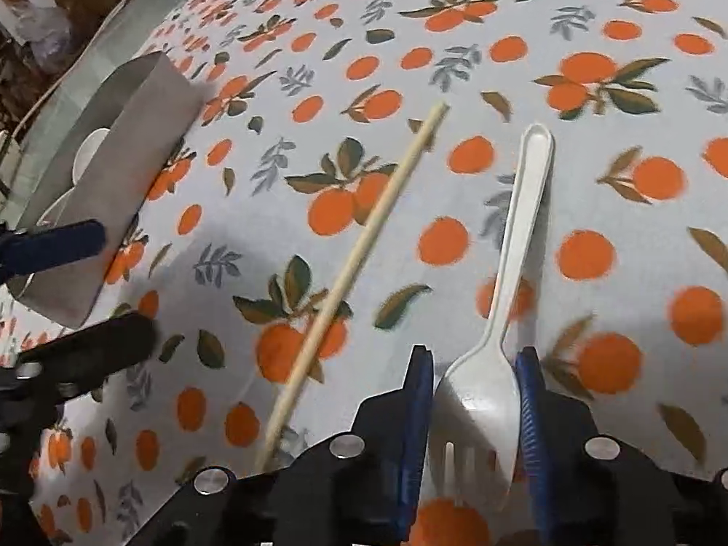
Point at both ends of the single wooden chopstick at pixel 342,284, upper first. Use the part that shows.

444,102 and 256,471

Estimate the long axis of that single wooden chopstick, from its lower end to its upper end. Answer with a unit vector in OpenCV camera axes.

[0.45, -0.87, 0.19]

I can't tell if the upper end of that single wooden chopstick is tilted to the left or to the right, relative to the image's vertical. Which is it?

To the right.

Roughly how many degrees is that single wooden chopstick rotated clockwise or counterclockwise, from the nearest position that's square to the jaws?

Clockwise by 27 degrees.

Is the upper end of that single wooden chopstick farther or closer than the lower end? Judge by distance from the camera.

Farther.

